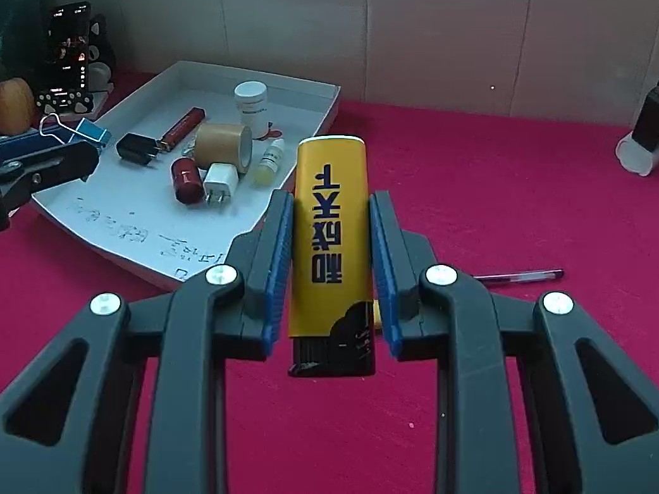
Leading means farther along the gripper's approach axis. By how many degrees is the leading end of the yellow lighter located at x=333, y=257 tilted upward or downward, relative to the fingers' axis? up by 39°
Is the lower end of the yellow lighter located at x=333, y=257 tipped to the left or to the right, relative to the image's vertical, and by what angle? right by 1°
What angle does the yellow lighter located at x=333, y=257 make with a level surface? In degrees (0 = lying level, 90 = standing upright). 22°
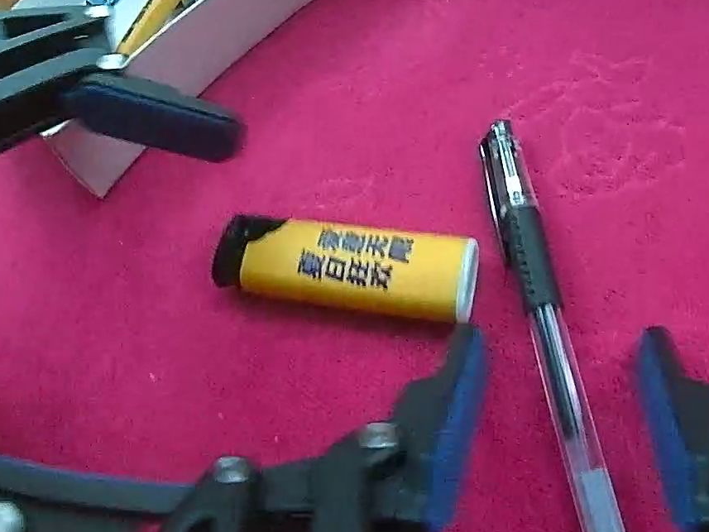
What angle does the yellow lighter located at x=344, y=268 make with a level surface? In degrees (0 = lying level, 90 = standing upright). 0°
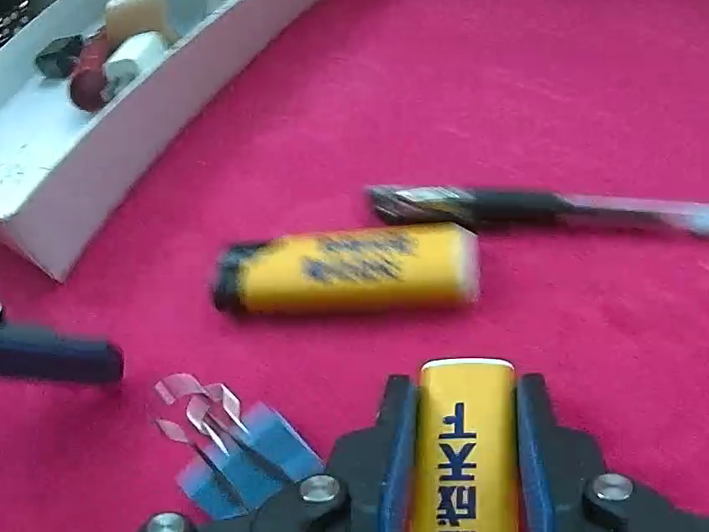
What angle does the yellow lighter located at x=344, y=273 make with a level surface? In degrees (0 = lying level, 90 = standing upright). 0°
